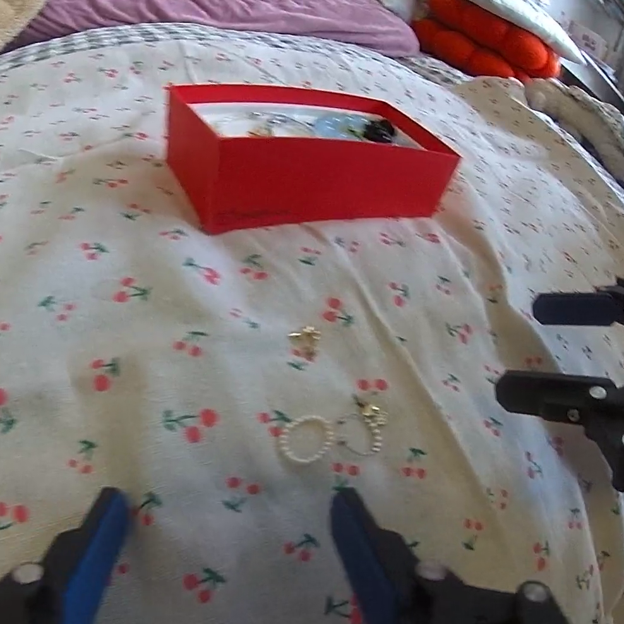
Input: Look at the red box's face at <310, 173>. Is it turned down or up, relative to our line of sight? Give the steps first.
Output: Normal (right, down, forward): [0.46, 0.72, -0.52]
Result: Down.
